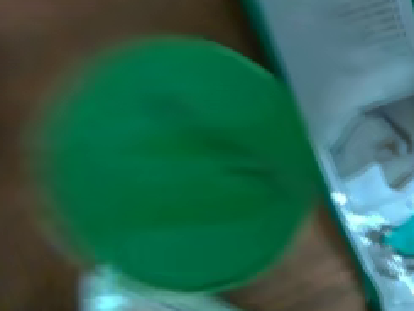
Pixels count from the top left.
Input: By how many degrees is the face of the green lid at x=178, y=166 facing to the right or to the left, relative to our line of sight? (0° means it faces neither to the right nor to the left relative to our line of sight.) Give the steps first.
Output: Normal (right, down, forward): x=0.01, y=-0.04, z=-1.00
Result: To the left by 2°.
